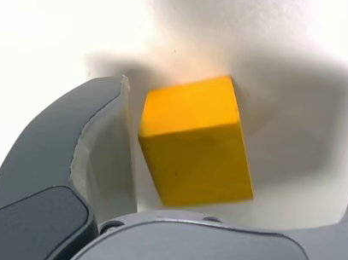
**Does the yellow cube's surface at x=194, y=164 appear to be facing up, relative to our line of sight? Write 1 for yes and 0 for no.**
0

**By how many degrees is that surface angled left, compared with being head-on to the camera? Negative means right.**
-3

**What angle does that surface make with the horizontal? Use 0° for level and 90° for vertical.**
5°

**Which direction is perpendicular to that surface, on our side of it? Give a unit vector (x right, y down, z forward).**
[0.00, 0.51, -0.86]

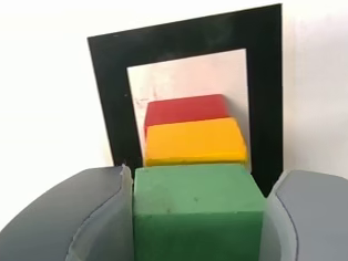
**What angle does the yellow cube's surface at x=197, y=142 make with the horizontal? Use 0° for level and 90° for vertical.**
87°

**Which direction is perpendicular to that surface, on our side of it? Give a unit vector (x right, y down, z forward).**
[-0.07, -0.92, -0.38]

